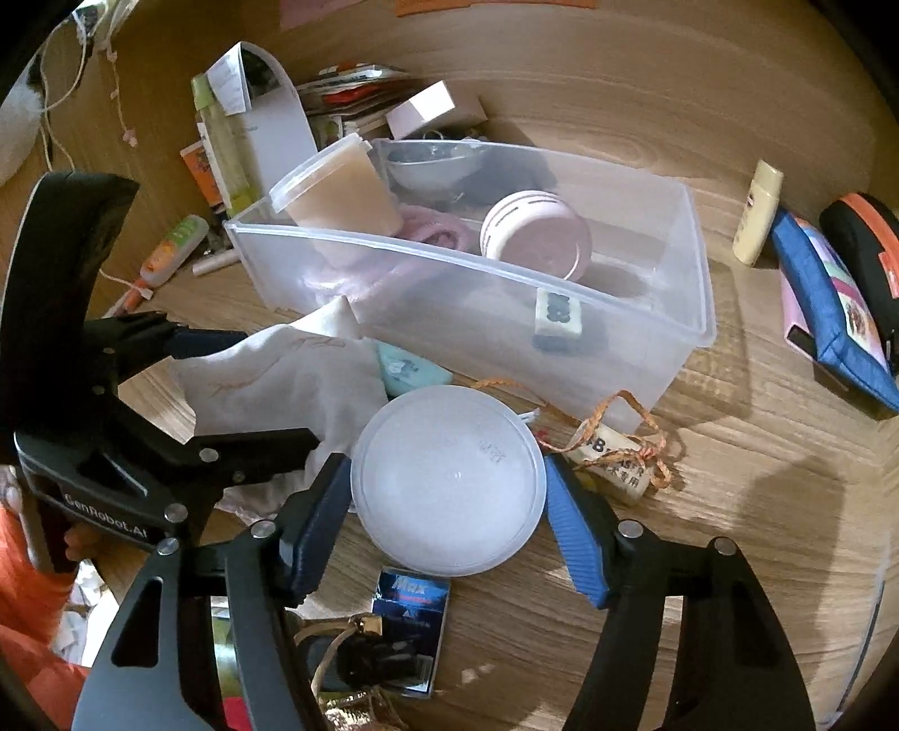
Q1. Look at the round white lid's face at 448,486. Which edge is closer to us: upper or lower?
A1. Lower.

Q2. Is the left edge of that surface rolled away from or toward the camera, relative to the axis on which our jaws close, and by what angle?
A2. 0°.

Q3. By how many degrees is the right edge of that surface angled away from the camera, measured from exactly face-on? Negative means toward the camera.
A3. 1

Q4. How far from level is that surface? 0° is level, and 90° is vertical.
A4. 12°.

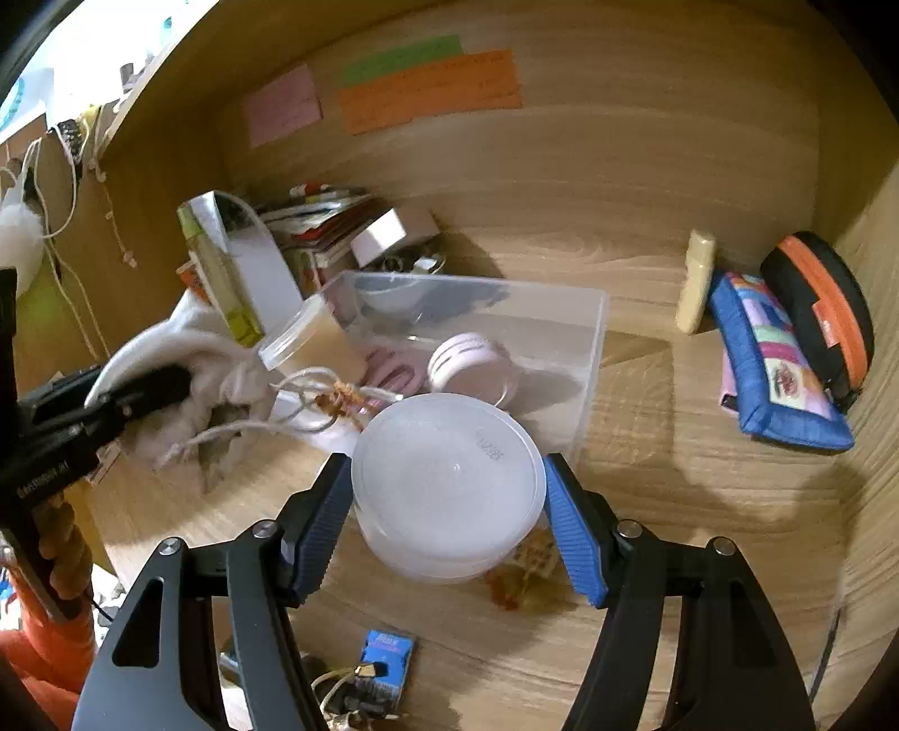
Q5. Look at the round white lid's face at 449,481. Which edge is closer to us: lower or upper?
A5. Lower.

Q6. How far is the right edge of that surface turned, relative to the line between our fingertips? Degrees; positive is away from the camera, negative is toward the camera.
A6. 2

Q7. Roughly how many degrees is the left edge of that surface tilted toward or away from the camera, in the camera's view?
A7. Toward by 3°.

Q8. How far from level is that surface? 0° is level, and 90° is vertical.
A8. 15°.

